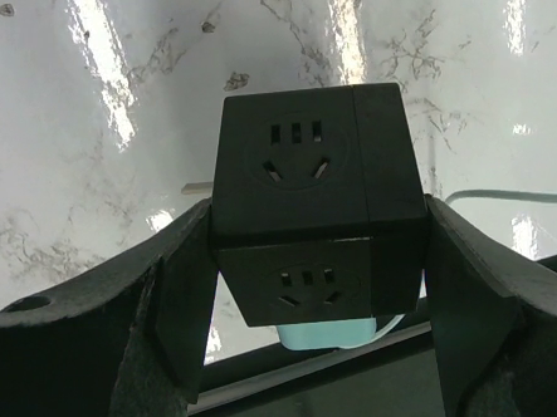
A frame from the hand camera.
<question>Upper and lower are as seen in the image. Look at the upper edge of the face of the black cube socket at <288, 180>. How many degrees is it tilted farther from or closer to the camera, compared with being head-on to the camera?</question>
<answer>Farther from the camera by 38 degrees.</answer>
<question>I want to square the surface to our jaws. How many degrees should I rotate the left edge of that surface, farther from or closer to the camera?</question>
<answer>Turn it closer to the camera by 2 degrees.</answer>
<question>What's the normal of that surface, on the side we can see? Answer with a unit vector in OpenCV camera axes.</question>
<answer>(-0.12, -0.57, -0.81)</answer>
